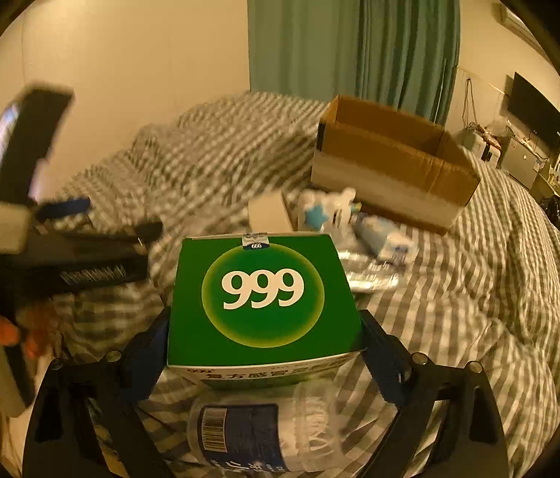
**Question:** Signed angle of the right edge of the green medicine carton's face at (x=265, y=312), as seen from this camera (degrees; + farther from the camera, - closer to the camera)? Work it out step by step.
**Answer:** Normal (right, down, forward): x=0.10, y=-0.65, z=-0.76
Result: 3

